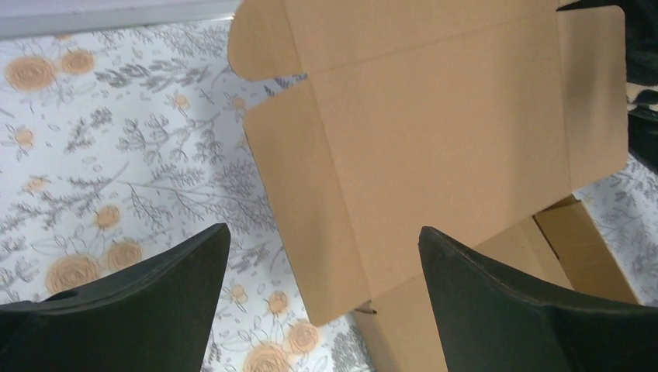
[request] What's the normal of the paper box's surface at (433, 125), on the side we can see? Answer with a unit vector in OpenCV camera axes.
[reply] [0.38, 0.14, -0.91]
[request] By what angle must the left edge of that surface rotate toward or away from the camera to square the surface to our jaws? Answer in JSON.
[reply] {"turn": "away", "degrees": 23}
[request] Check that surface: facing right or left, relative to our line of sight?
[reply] right
